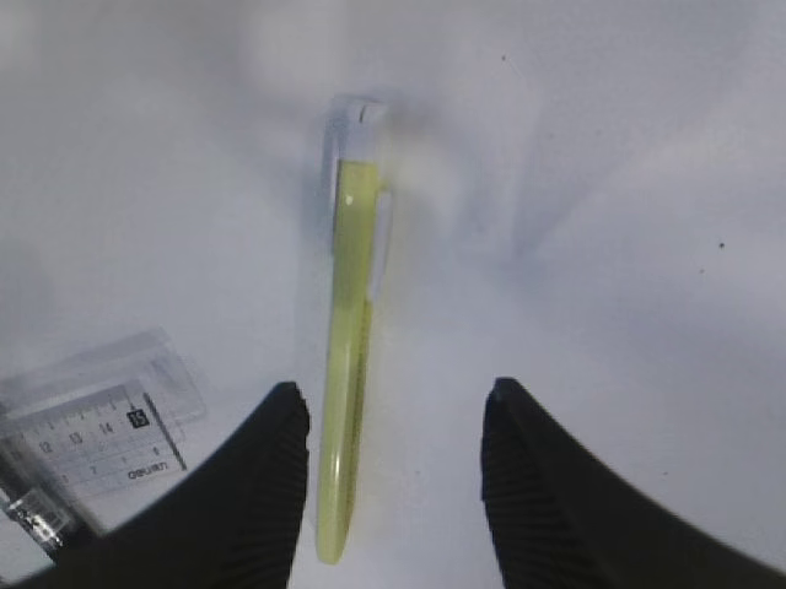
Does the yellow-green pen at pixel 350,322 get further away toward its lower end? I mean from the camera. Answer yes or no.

Yes

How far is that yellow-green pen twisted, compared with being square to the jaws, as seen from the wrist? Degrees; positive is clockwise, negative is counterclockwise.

5

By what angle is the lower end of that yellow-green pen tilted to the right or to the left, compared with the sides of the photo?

Left by 5 degrees

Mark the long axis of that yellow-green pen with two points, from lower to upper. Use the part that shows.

330,562 and 368,100

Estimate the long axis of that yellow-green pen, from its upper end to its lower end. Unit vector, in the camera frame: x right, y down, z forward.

(-0.10, 0.91, 0.40)

